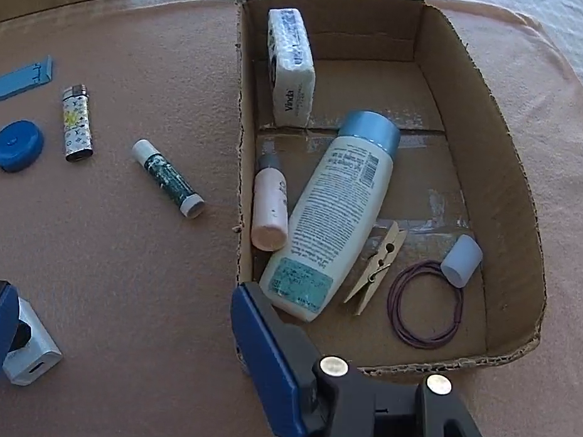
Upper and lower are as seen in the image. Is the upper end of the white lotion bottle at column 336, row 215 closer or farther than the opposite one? Farther
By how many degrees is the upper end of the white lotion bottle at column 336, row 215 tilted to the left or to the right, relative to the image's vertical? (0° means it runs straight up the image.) To the right by 25°
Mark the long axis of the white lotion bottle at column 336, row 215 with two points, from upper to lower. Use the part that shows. column 377, row 114 and column 284, row 311
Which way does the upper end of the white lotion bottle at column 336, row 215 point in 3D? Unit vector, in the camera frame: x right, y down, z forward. [0.45, -0.78, 0.43]
